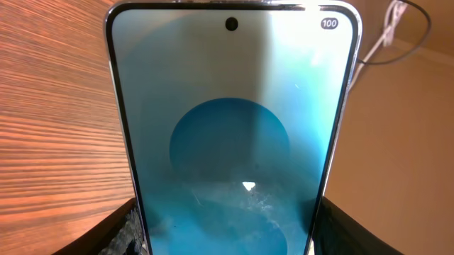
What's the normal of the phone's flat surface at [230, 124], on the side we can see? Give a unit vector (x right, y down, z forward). x=0.03, y=0.37, z=-0.93
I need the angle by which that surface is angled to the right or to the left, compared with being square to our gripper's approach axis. Right by 2 degrees
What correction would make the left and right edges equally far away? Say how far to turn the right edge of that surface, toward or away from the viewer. Turn it toward the viewer by 3 degrees
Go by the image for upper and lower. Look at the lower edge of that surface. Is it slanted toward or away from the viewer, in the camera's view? Away
